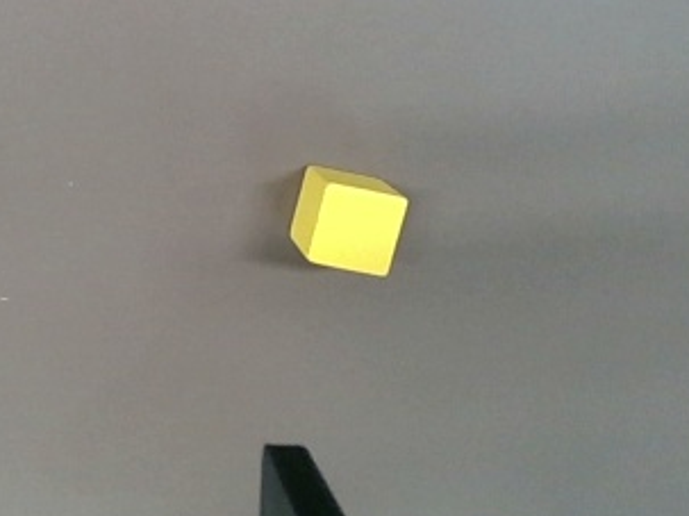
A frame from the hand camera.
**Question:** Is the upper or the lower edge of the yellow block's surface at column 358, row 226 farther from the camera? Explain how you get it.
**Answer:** Normal (right, down, forward): x=0.27, y=0.32, z=-0.91
Result: Lower.

